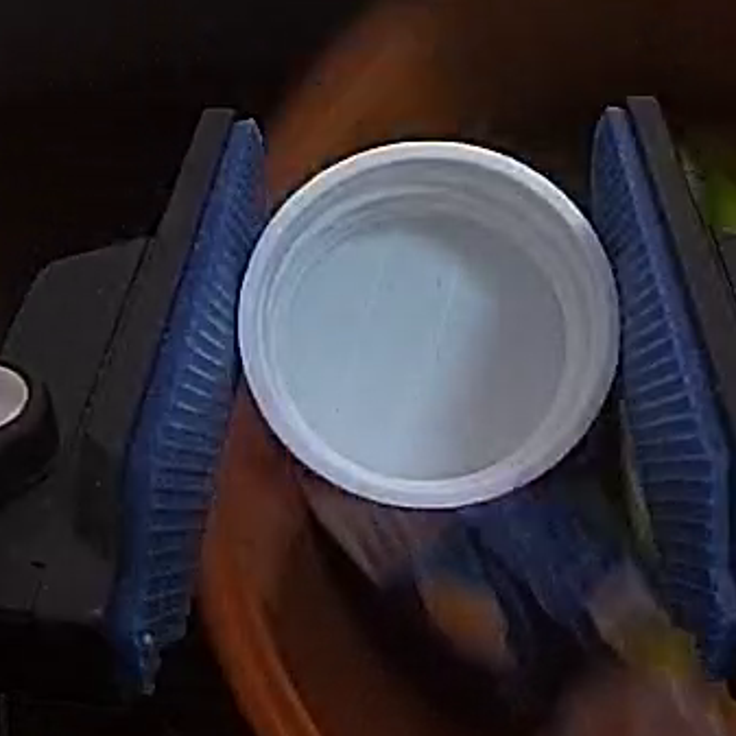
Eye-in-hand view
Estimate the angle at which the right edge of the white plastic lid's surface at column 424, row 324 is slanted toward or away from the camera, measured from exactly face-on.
2 degrees toward the camera
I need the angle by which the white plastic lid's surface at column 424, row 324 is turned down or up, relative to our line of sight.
5 degrees down
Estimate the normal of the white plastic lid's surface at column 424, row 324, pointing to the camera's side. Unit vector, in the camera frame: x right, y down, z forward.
x=-0.08, y=0.11, z=-0.99
